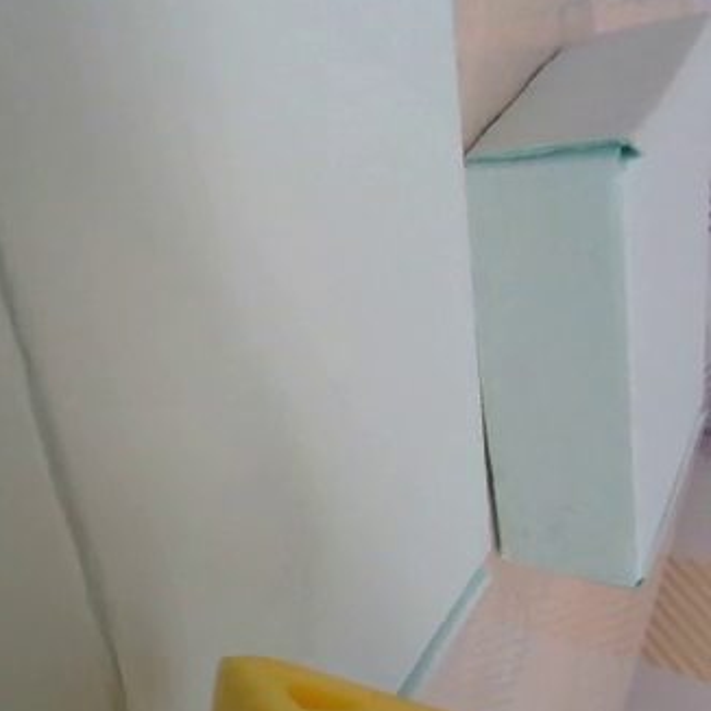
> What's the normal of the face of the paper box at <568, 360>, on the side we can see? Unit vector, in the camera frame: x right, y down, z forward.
(-0.37, 0.52, -0.77)
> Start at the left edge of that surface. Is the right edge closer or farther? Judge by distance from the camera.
Closer.
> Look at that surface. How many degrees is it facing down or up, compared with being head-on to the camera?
33° down.
